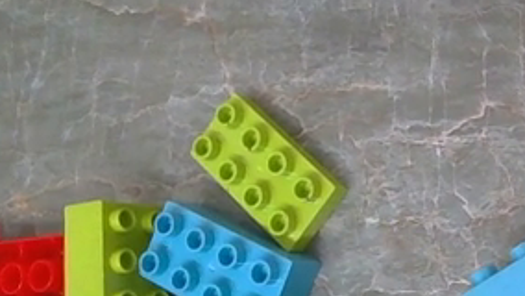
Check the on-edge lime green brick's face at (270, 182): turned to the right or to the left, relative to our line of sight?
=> left
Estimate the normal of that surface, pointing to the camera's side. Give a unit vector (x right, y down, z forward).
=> (-0.60, -0.16, -0.79)
